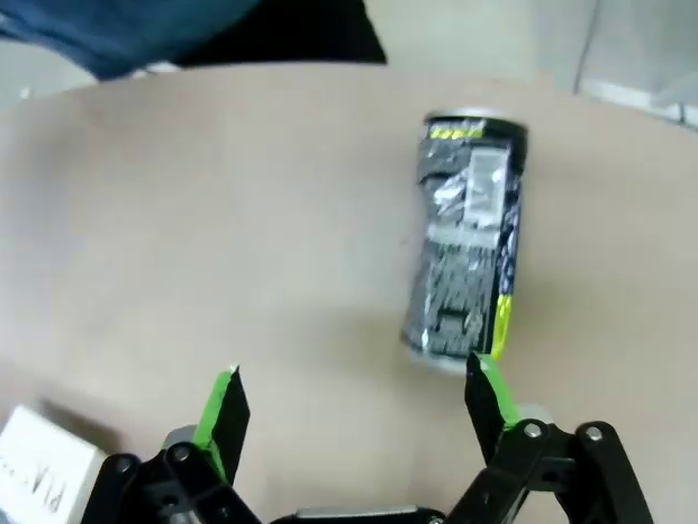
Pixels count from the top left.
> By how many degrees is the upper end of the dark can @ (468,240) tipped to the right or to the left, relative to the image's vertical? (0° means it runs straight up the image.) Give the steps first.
Ends: upper (478,109); lower (450,370)
Result: right by 6°
